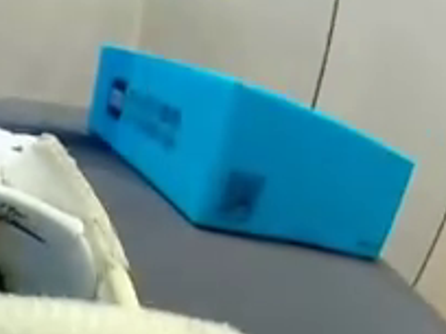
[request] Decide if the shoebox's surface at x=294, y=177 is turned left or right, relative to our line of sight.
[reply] Right
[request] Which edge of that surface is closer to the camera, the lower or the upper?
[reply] Upper
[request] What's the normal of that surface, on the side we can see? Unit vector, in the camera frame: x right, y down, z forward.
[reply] x=0.51, y=0.33, z=-0.80
